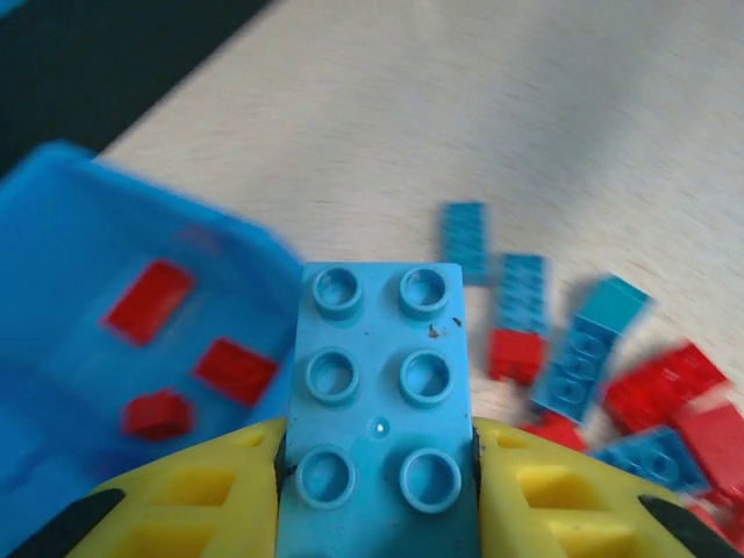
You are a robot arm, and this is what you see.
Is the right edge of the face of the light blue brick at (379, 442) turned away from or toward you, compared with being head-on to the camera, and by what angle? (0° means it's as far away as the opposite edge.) 4 degrees toward
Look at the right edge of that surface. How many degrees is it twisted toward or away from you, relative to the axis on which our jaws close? 4 degrees toward
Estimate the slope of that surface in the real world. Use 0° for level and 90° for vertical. 10 degrees
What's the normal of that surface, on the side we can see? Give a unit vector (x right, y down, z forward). x=-0.09, y=-0.37, z=-0.93
